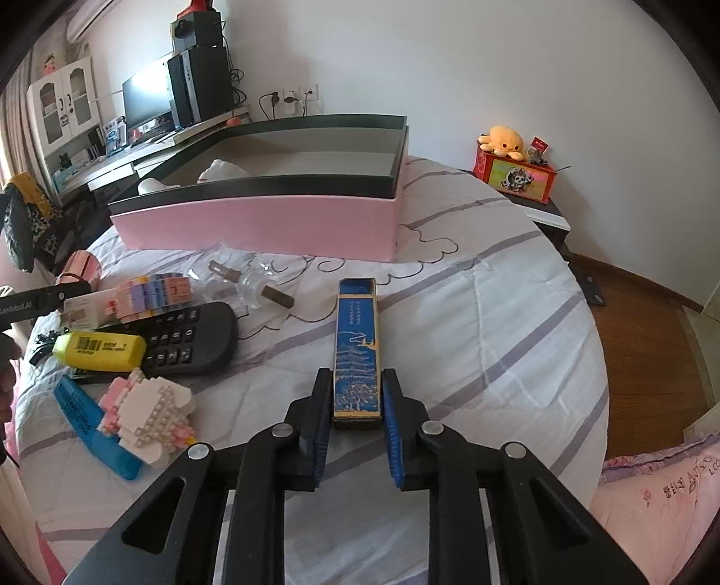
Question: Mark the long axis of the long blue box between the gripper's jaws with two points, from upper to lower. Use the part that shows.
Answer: (358,277) and (357,427)

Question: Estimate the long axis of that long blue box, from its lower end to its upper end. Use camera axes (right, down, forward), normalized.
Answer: x=0.00, y=-0.66, z=0.75

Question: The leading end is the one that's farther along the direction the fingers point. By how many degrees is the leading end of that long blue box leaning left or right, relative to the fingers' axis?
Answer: 1 degree right

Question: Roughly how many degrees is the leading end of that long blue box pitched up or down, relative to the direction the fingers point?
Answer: 30 degrees up

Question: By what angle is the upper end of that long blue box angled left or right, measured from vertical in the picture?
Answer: 0 degrees

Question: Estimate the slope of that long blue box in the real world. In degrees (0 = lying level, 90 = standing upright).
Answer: 4 degrees

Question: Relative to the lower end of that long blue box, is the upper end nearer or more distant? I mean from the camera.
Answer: More distant

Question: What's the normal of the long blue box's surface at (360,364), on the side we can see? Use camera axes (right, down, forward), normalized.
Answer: x=0.00, y=-0.75, z=-0.66

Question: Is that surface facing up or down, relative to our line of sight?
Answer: Up

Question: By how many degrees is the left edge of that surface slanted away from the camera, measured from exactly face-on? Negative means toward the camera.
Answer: -1

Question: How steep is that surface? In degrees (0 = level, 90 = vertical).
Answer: 4 degrees

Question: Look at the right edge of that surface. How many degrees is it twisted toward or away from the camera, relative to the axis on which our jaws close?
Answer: 1 degree toward

